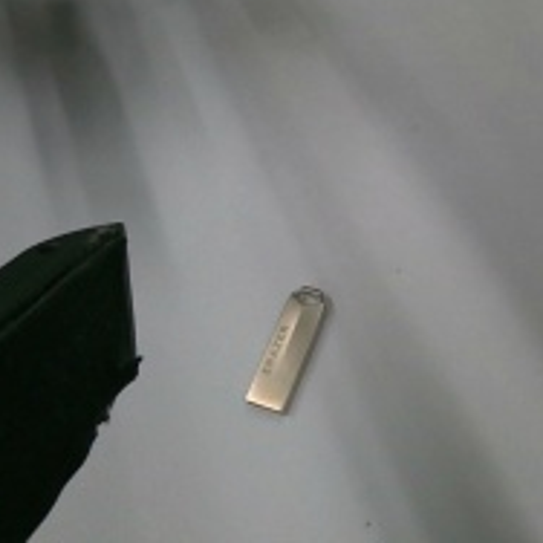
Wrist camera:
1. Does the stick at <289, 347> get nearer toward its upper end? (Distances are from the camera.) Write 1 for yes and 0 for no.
0
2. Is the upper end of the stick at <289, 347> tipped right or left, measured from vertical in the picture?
Right.
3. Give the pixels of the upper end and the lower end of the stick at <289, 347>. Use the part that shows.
<315, 287> and <263, 410>
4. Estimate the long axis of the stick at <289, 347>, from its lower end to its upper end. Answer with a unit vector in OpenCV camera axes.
x=0.39, y=-0.85, z=0.36
